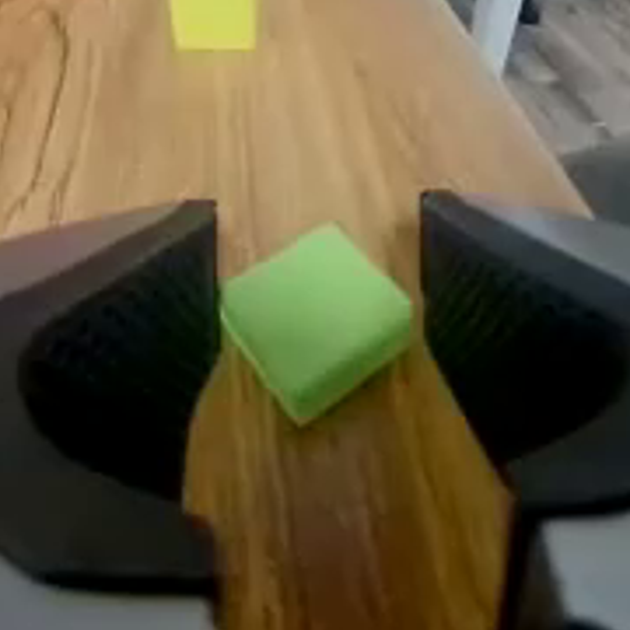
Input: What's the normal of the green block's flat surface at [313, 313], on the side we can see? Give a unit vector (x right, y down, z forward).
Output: (0.02, -0.37, -0.93)
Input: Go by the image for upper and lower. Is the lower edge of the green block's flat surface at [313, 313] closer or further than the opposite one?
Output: closer
